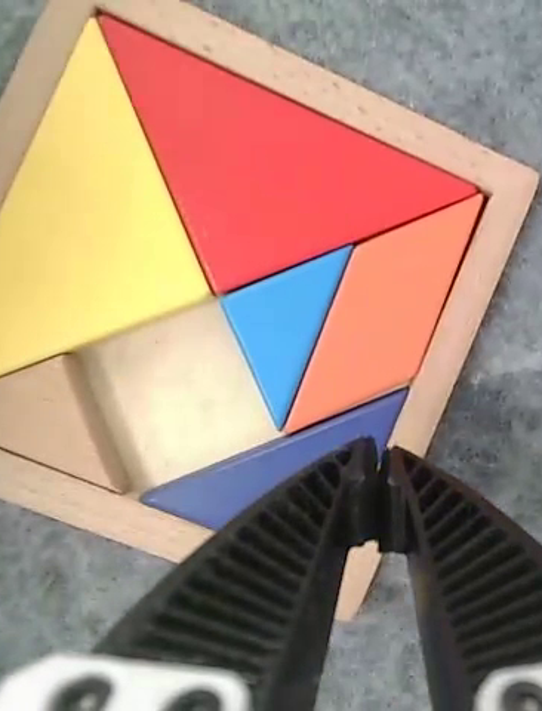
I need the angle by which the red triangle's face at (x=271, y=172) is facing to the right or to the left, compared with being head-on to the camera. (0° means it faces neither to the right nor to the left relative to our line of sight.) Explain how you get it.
Normal (right, down, forward): [-0.10, 0.00, -1.00]
Result: 5 degrees left

